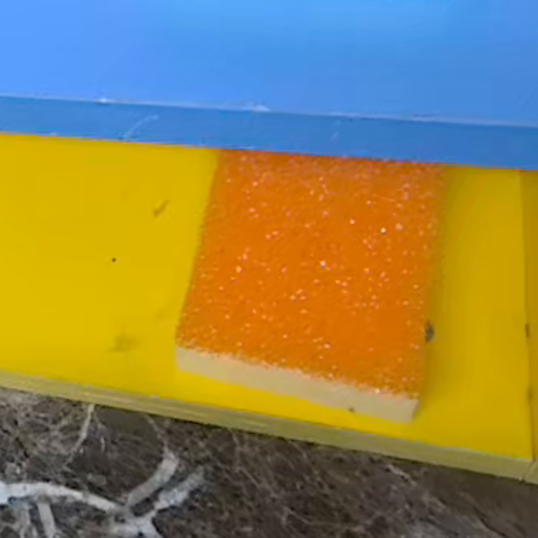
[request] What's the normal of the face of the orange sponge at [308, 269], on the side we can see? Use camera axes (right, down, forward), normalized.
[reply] [0.08, -0.52, -0.85]
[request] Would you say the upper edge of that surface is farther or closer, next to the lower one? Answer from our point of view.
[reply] farther
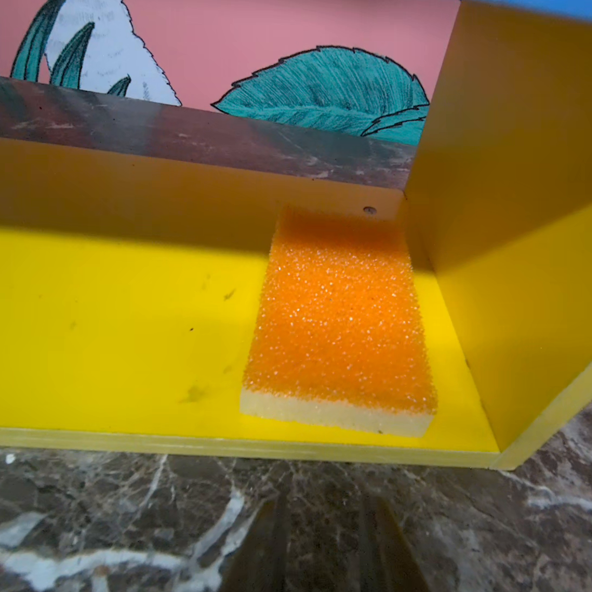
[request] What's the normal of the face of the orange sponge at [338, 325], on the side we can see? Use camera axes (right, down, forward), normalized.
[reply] [0.08, -0.72, -0.69]
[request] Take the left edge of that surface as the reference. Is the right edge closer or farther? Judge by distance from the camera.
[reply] farther
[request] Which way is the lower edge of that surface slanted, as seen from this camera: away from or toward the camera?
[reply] toward
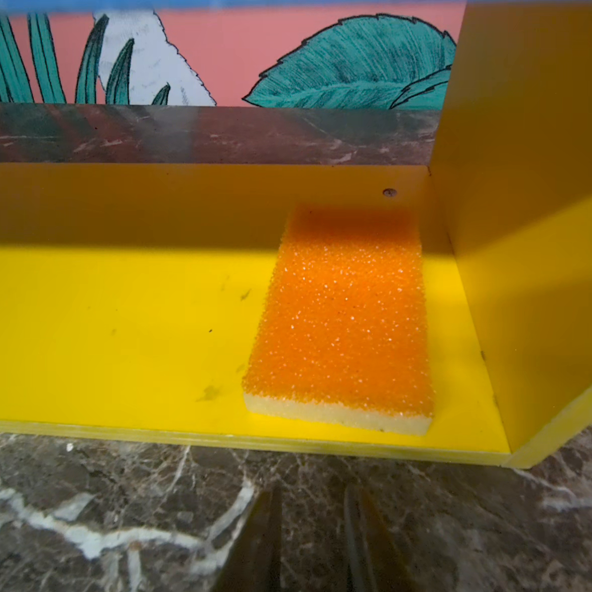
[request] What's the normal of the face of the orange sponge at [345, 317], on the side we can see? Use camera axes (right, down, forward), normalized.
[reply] [-0.07, -0.67, -0.74]
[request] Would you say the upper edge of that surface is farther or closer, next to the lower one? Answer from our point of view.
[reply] farther
